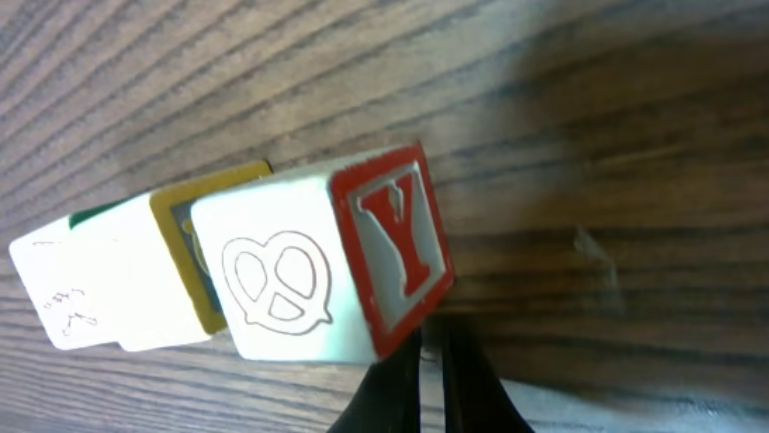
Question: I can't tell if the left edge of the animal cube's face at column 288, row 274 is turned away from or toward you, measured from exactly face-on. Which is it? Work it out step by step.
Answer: Normal (right, down, forward): [-0.47, 0.28, -0.84]
Result: away from me

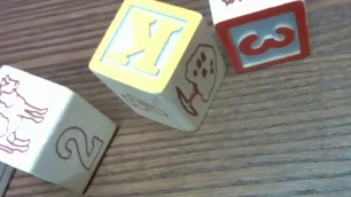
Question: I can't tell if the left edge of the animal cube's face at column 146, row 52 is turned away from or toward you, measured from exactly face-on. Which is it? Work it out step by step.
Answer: Normal (right, down, forward): [-0.38, -0.45, -0.81]
Result: away from me

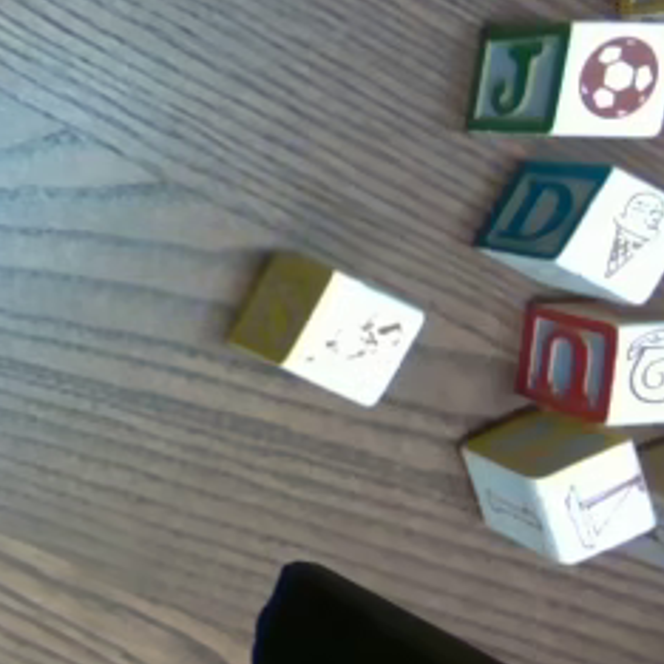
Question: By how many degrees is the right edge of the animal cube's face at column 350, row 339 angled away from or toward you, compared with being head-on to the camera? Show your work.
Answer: Normal (right, down, forward): [0.55, 0.24, -0.80]
Result: away from me by 35°

